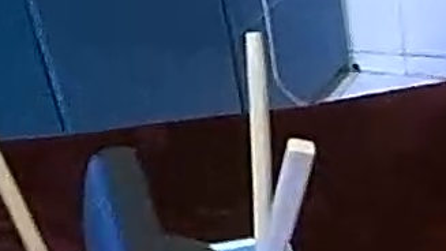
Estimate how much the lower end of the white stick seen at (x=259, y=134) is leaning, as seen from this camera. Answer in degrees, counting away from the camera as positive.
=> 4
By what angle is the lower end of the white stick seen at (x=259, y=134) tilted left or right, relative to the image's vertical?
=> 2° right
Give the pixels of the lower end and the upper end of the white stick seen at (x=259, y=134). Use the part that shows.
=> (x=262, y=236) and (x=254, y=31)
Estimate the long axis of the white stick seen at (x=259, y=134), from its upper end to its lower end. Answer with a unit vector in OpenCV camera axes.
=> (0.05, 1.00, 0.06)
